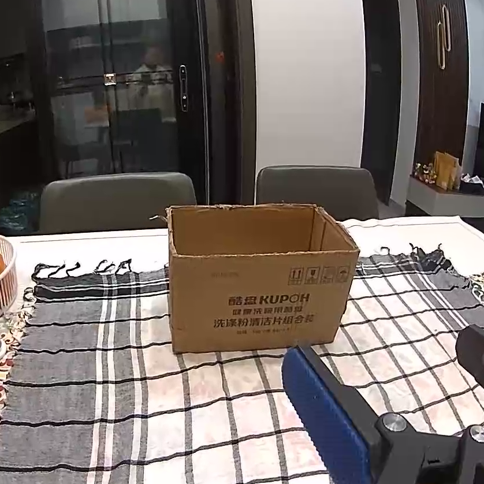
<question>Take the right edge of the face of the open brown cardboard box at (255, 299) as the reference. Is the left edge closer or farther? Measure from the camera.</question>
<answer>Closer</answer>
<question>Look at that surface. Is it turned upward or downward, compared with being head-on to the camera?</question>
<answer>Down</answer>
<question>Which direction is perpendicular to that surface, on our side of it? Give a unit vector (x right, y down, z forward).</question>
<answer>(0.18, 0.47, -0.87)</answer>
